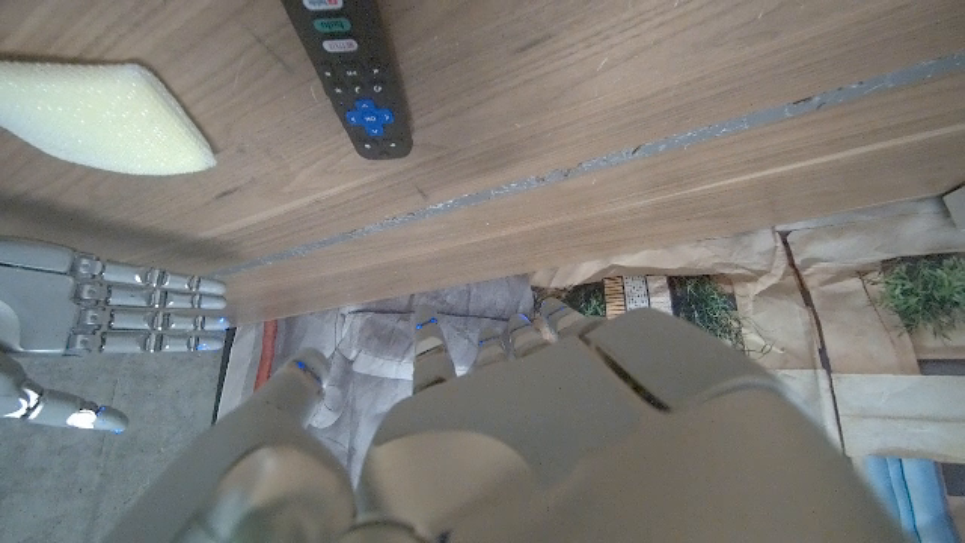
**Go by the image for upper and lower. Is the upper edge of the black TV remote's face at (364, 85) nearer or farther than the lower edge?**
Nearer

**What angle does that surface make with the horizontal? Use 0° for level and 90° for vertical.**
1°

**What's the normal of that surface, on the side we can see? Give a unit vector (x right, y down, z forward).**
x=0.07, y=0.94, z=-0.32

